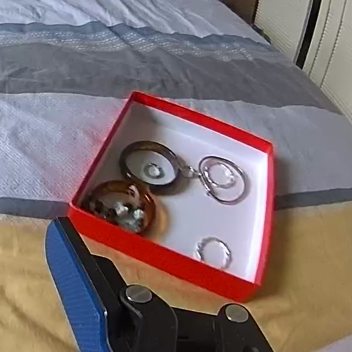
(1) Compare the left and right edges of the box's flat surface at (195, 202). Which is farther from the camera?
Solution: right
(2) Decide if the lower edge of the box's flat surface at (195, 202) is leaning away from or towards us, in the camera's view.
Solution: towards
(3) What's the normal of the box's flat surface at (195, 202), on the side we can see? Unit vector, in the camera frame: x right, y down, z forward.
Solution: [0.31, -0.64, -0.70]
